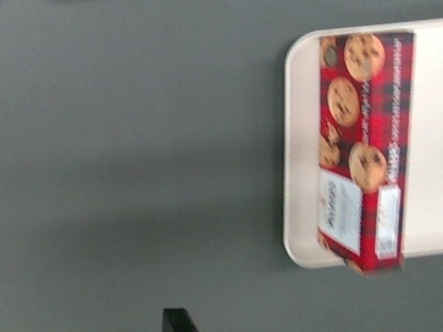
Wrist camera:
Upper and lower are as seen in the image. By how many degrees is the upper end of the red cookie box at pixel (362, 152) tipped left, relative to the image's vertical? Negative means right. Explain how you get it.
Ends: upper (364, 32); lower (359, 271)
Result: -1

